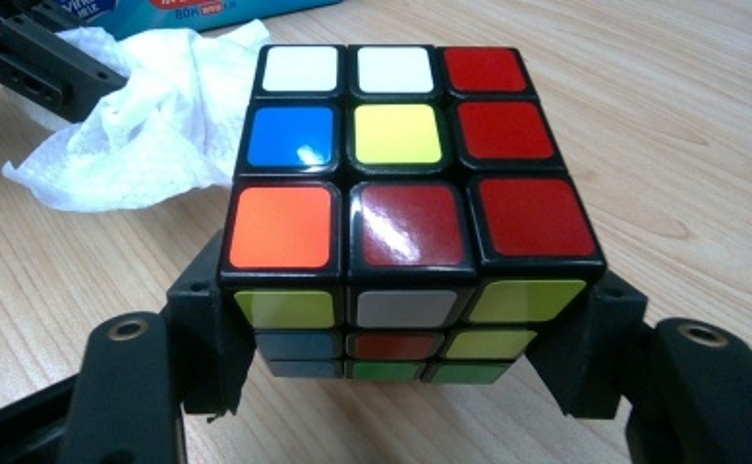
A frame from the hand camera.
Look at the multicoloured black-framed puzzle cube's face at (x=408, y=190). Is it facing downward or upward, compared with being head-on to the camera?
upward
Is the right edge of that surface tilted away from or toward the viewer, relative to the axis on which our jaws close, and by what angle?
1° toward the viewer
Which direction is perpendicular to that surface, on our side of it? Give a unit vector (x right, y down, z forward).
[0.07, -0.54, -0.84]
